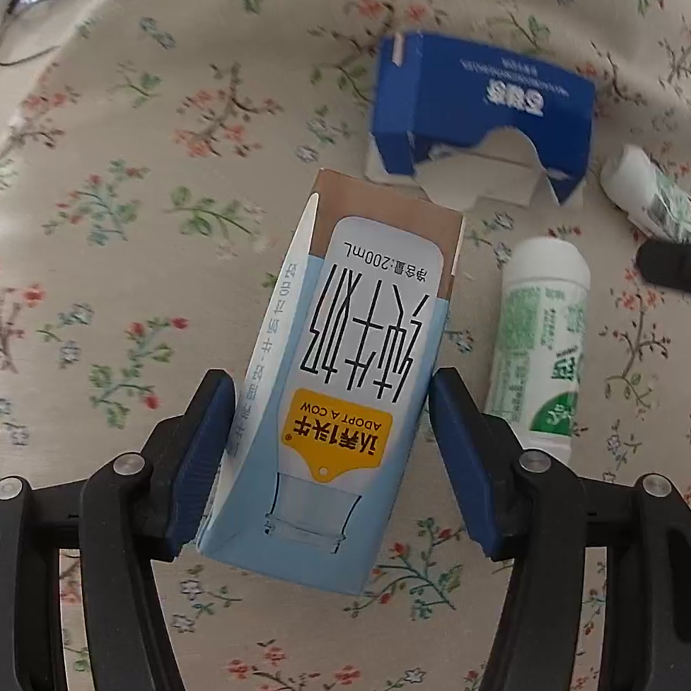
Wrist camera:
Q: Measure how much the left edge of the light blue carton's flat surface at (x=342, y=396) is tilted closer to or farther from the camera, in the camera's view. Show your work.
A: Normal (right, down, forward): [0.12, -0.04, -0.99]
Result: 6° closer
